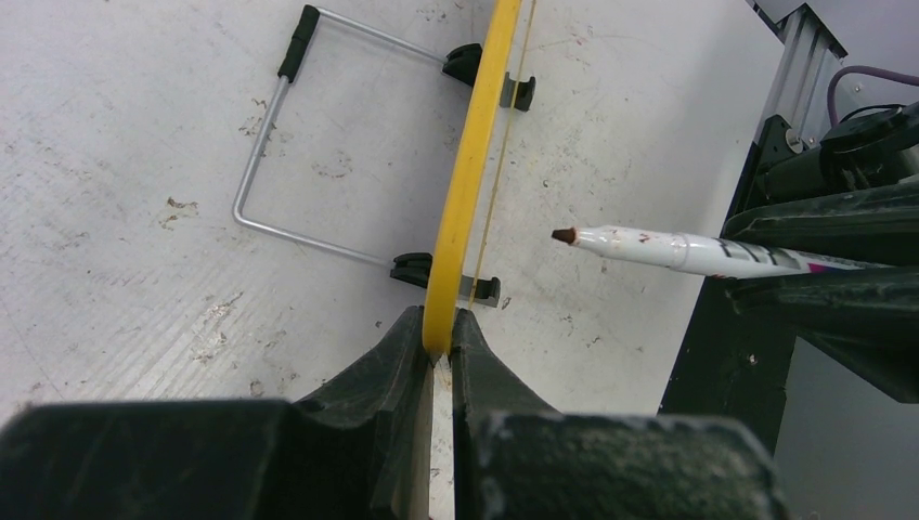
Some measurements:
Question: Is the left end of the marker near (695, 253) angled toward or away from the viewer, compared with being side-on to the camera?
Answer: Toward

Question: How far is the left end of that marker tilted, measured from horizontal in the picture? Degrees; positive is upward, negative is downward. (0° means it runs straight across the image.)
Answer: 6

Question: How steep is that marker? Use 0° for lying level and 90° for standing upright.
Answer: 12 deg

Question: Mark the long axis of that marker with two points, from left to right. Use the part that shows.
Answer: (551, 237) and (885, 274)

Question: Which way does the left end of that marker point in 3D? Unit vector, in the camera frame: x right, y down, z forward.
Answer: x=-0.97, y=-0.09, z=-0.20

